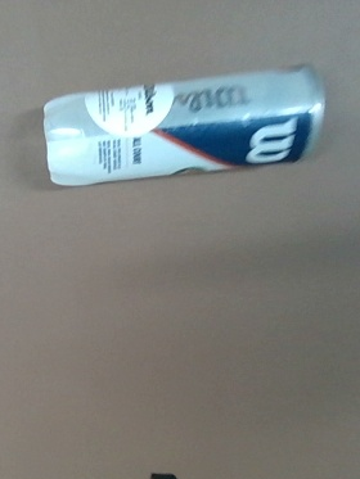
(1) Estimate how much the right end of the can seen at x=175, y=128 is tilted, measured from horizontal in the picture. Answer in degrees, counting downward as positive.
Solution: -8
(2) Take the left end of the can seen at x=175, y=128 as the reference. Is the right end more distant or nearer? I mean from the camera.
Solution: more distant
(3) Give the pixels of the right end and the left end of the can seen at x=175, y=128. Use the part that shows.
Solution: x=324, y=108 and x=46, y=146
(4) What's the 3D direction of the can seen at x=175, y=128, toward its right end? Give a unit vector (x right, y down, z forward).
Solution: [0.98, -0.10, 0.18]
